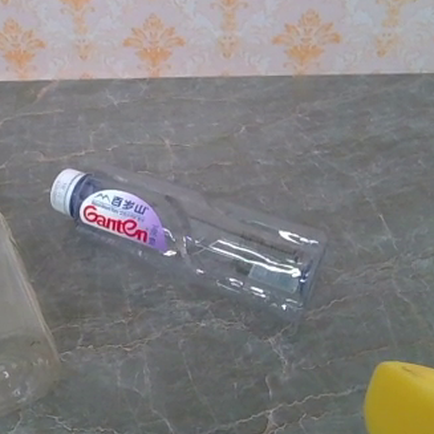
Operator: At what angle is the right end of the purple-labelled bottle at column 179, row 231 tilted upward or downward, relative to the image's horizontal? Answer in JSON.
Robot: {"direction": "down", "degrees": 21}
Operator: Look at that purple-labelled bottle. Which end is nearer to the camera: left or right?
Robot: right
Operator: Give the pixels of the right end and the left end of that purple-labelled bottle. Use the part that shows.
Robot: column 314, row 284 and column 54, row 182
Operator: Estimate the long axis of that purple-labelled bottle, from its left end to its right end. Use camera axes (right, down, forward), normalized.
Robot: x=0.92, y=0.34, z=-0.22
